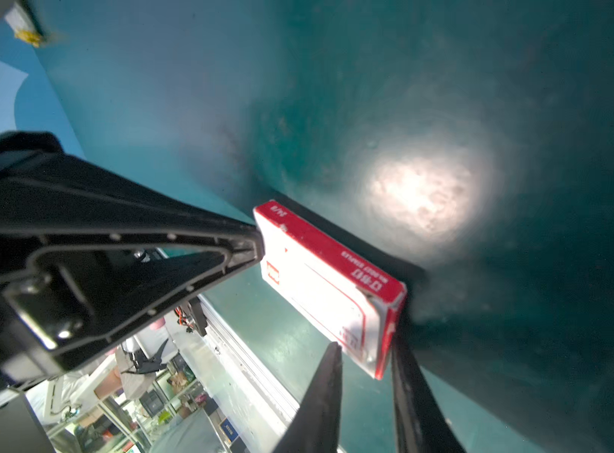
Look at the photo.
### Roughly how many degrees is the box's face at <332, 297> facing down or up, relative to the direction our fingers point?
1° down

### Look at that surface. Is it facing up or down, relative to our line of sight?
down

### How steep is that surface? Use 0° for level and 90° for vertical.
1°

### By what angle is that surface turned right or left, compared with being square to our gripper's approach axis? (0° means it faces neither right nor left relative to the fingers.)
38° left

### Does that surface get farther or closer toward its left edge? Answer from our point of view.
farther

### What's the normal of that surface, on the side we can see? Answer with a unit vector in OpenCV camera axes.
[-0.74, 0.41, -0.54]

